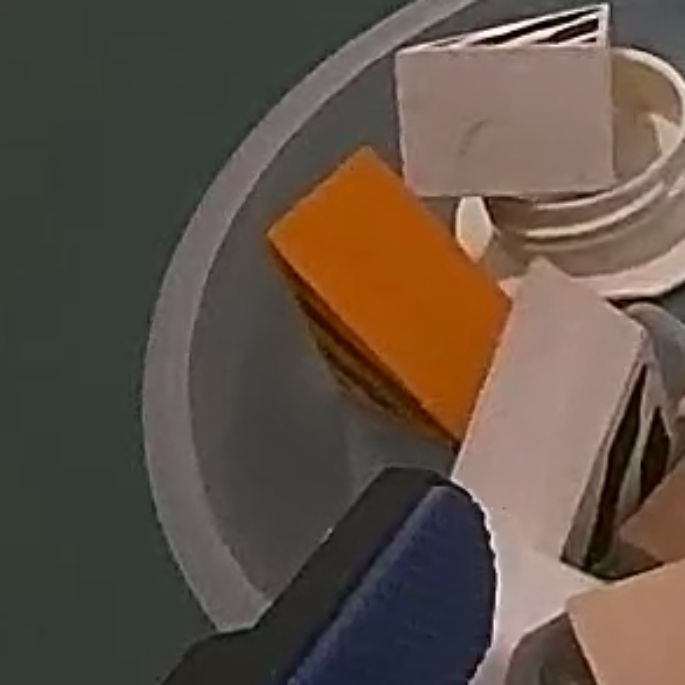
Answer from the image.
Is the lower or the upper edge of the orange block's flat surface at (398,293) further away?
upper
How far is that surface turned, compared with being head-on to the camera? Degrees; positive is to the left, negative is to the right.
-13
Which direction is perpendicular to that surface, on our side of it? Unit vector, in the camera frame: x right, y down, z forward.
x=0.19, y=-0.21, z=-0.96
